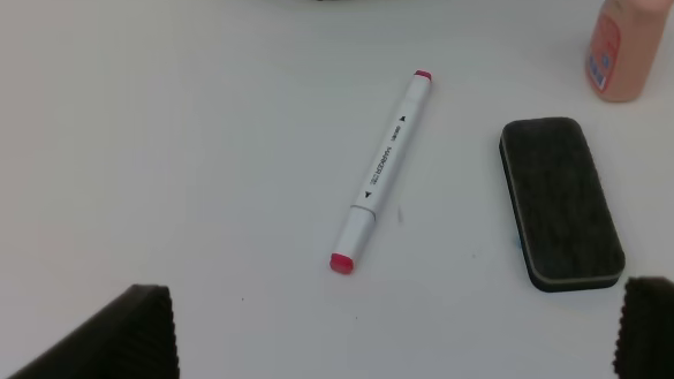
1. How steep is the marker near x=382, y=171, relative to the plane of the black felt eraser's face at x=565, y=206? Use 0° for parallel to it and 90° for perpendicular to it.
0 deg.
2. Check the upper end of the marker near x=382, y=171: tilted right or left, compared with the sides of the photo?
Right.
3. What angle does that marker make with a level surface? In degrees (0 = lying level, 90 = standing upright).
0 deg.
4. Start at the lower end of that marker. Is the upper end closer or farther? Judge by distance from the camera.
Farther.
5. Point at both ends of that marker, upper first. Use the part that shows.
x=427, y=72 and x=337, y=272
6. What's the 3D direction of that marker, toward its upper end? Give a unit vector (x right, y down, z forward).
[0.38, -0.79, 0.47]
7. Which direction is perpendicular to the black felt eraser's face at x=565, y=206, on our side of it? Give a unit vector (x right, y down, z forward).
[-0.07, -0.53, -0.84]
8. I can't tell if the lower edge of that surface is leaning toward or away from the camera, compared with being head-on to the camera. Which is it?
Toward the camera.
